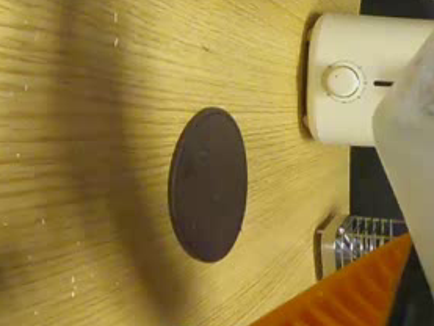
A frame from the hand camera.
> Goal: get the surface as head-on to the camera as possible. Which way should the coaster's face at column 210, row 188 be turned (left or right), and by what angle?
turn it 63 degrees left
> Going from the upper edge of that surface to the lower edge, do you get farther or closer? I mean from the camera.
farther
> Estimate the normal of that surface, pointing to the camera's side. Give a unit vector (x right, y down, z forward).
x=0.89, y=0.10, z=-0.45
